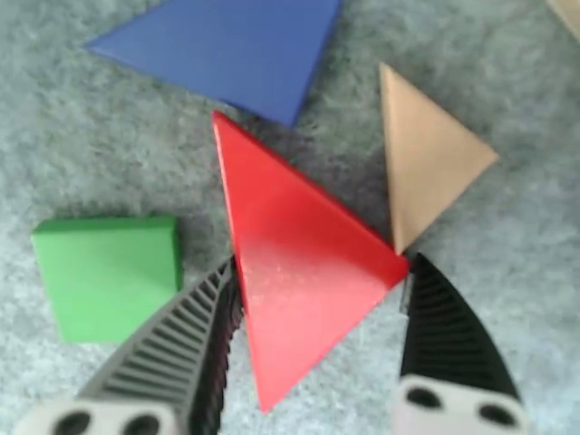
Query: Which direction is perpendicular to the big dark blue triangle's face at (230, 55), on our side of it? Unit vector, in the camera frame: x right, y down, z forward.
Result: x=0.08, y=0.39, z=-0.92
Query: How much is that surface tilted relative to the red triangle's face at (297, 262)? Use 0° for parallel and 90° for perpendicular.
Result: 5°
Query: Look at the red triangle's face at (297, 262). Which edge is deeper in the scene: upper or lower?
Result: lower
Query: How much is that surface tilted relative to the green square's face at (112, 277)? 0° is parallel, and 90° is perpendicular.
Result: 3°
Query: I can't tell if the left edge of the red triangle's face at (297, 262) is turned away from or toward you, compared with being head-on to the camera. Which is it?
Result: toward
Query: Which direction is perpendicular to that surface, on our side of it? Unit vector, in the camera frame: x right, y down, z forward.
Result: x=0.17, y=0.39, z=-0.90
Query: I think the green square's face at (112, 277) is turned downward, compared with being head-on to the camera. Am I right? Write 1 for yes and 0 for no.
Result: 1
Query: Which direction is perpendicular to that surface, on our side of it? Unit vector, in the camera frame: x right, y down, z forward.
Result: x=0.13, y=0.43, z=-0.89
